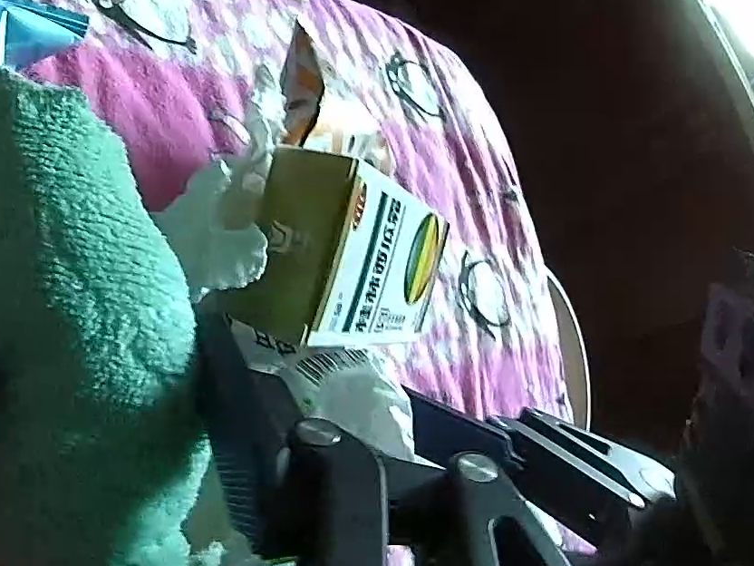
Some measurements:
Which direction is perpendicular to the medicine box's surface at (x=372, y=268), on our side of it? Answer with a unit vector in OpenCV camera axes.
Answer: [0.90, 0.24, -0.37]
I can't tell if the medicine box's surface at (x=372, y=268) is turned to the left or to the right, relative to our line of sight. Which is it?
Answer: To the right.
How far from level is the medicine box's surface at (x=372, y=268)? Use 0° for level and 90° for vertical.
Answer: 36°.
